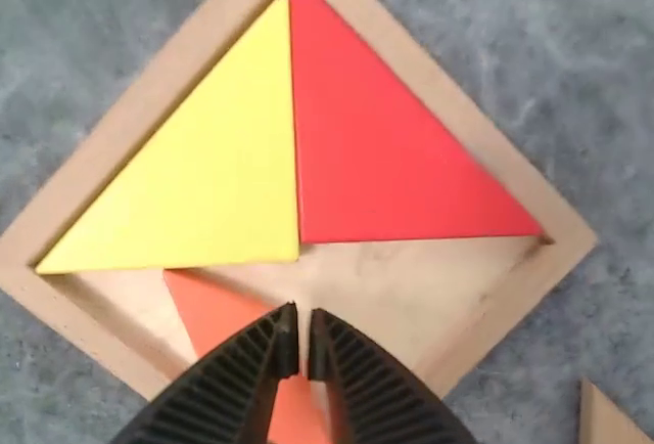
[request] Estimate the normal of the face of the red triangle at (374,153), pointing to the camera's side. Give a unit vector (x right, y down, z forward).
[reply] x=0.13, y=0.09, z=-0.99
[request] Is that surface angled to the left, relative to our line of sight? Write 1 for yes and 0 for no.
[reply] 0
